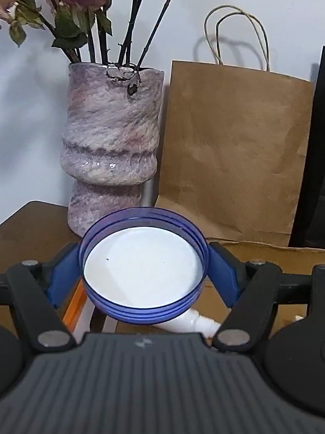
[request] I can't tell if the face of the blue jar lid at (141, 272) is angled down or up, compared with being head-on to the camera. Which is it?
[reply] Up
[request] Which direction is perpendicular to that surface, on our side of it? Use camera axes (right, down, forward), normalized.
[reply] [0.03, -0.63, -0.78]
